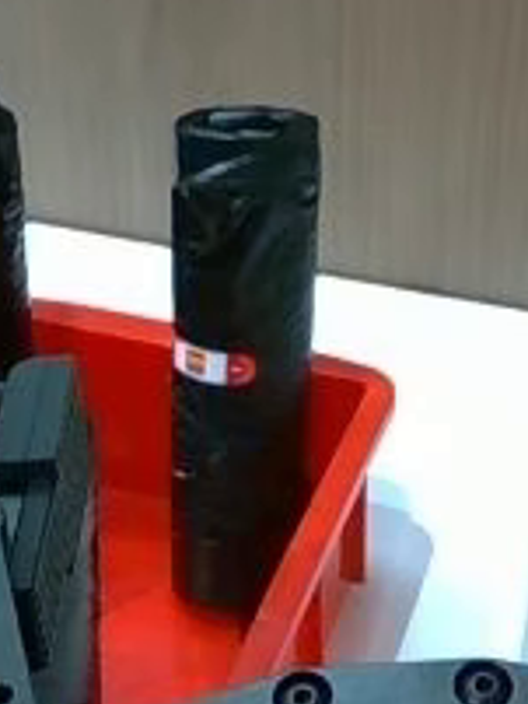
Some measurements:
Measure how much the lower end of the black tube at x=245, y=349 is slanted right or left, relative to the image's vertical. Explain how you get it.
Ends: lower x=232, y=611; upper x=257, y=109
Result: 3 degrees left

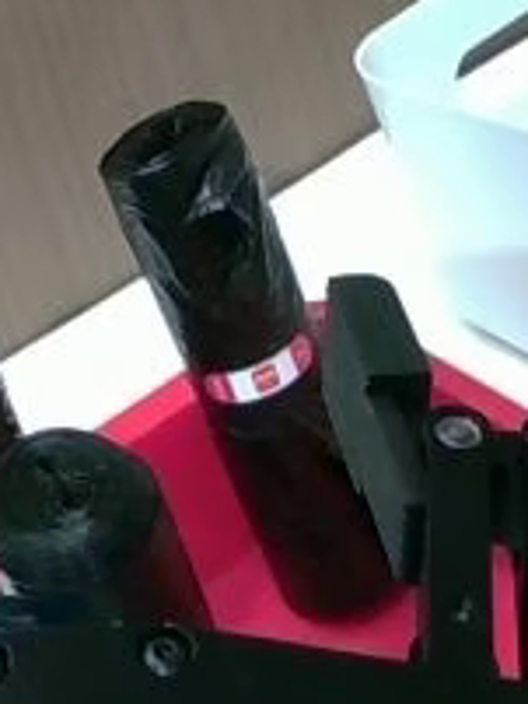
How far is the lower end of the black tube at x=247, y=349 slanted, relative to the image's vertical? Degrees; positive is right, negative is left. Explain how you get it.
Ends: lower x=344, y=617; upper x=162, y=110
Result: 20

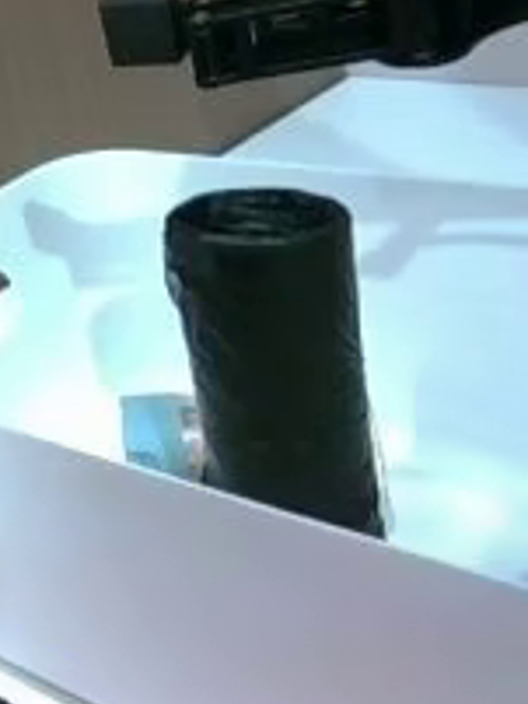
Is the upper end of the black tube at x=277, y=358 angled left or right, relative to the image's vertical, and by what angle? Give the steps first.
Ends: upper x=252, y=187; lower x=303, y=535
Result: 8 degrees left

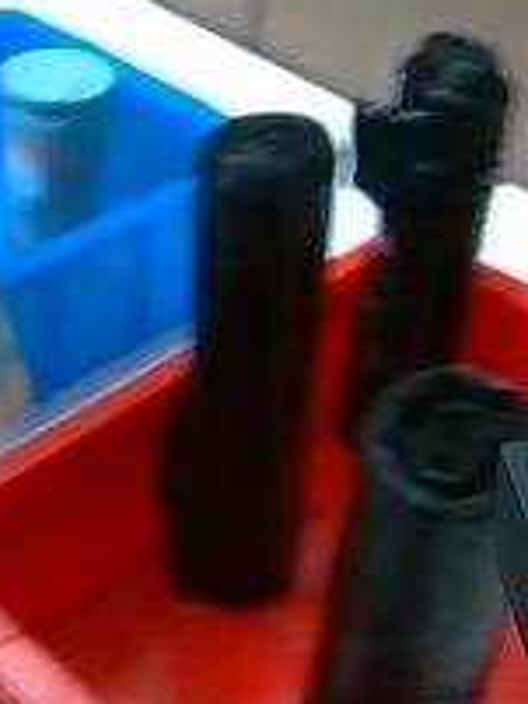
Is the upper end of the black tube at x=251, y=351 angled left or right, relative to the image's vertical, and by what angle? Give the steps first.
Ends: upper x=275, y=114; lower x=225, y=602
Result: 6 degrees right

